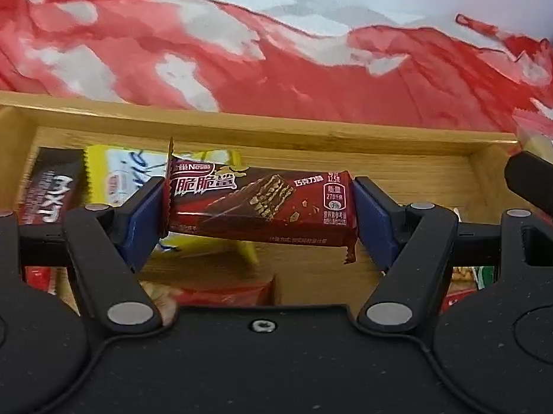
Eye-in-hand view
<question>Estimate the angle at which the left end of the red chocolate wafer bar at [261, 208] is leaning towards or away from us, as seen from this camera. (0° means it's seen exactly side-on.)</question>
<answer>Towards us by 2°.</answer>
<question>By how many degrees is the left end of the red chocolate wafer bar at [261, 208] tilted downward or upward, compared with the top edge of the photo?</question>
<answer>Upward by 5°.</answer>
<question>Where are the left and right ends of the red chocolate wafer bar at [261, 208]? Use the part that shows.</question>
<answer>[162, 197] and [360, 214]</answer>
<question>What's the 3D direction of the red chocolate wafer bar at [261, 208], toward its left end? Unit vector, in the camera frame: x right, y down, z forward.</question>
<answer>x=-1.00, y=-0.08, z=-0.06</answer>
